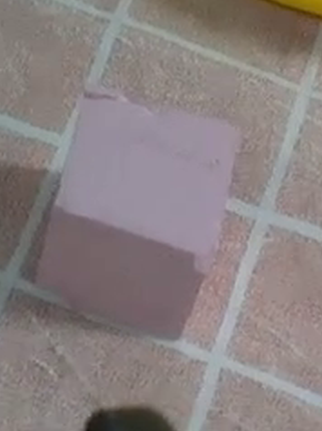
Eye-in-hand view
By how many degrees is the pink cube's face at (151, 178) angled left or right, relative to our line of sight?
13 degrees right

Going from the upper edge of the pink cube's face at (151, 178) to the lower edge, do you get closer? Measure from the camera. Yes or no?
yes

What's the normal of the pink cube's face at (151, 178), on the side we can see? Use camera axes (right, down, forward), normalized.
[0.19, -0.56, -0.81]

